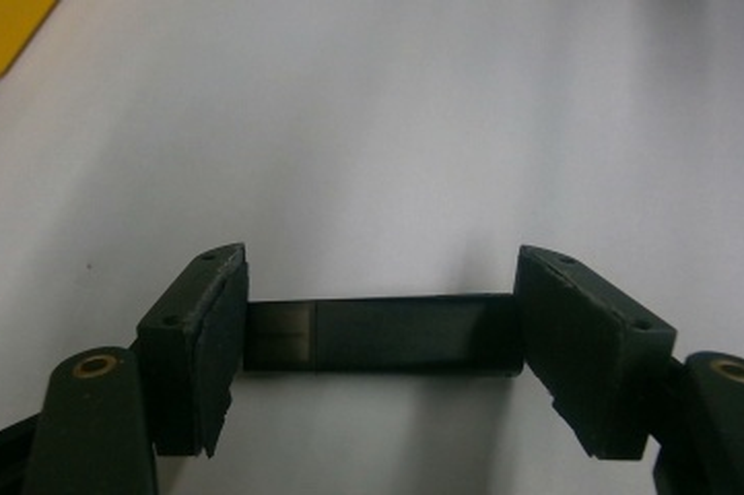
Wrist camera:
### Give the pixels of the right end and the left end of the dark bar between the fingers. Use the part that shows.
(521, 337) and (246, 337)

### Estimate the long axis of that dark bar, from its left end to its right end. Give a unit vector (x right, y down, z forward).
x=1.00, y=-0.01, z=0.03

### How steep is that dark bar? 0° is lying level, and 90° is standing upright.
3°

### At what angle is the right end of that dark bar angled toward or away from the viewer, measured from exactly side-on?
3° away

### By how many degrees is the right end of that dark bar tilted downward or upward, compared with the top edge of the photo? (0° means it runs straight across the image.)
0°

